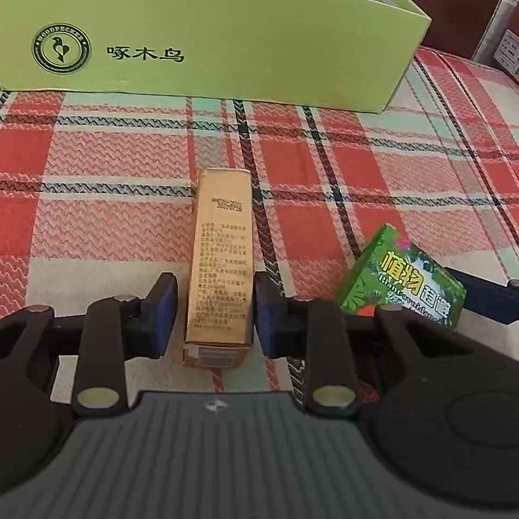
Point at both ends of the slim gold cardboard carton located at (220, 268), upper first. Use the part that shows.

(222, 168) and (218, 368)

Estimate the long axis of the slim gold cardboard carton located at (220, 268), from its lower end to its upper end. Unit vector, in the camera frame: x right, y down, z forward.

(-0.04, -0.88, 0.48)

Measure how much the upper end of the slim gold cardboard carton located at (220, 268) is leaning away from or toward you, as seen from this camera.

30 degrees away

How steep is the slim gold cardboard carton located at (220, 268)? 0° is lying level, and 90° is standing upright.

0 degrees

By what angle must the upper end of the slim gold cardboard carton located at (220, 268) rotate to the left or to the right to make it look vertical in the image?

turn it 1 degree left

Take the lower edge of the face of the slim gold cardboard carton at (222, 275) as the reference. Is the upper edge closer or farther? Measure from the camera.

farther

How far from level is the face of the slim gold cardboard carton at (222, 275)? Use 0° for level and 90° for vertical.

7 degrees

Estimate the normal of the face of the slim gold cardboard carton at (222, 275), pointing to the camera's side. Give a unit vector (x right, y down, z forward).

(0.15, -0.48, -0.86)

